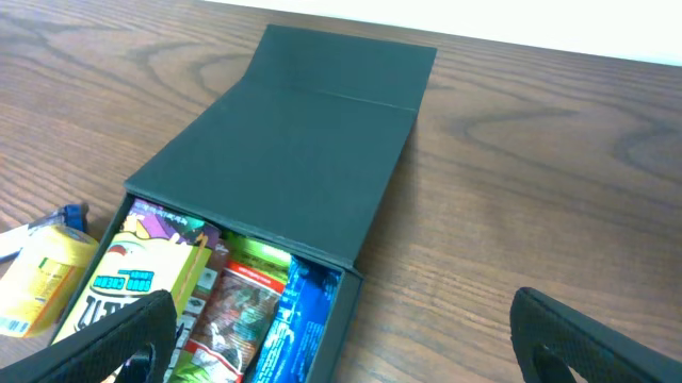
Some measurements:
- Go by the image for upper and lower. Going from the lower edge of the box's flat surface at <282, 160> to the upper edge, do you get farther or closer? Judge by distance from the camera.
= Farther.
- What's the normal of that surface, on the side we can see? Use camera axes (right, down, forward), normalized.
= x=-0.01, y=-0.66, z=-0.75
